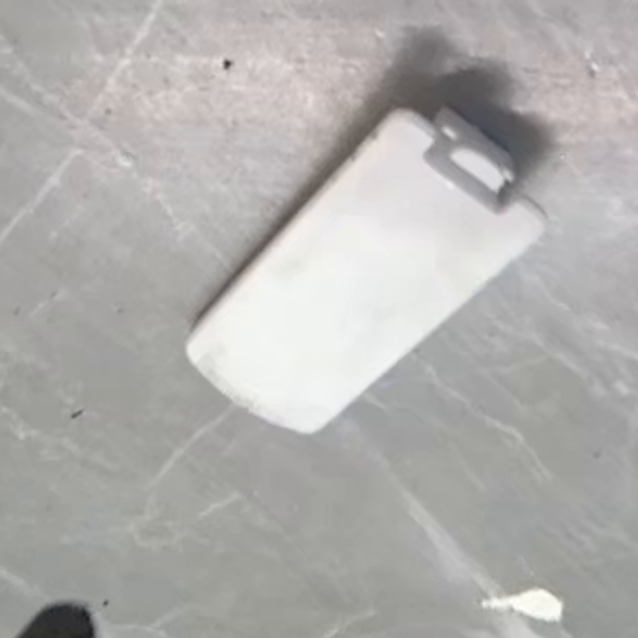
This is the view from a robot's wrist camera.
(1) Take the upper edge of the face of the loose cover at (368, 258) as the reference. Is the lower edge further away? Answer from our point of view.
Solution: yes
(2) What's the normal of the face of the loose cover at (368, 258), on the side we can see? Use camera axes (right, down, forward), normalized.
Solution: x=-0.26, y=0.71, z=-0.65
